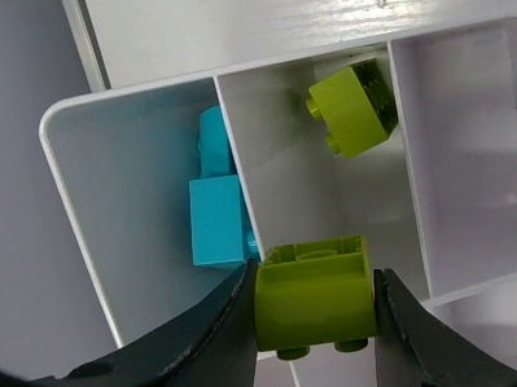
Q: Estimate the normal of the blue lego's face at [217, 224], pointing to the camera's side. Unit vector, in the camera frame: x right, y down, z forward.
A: x=-0.28, y=-0.17, z=-0.95
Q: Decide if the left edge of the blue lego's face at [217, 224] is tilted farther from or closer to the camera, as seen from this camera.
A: Farther
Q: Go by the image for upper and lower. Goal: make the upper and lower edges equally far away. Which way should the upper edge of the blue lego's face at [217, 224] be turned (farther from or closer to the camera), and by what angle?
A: Turn it closer to the camera by 7°
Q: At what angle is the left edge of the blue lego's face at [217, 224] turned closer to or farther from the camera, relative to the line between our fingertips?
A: Farther by 7°
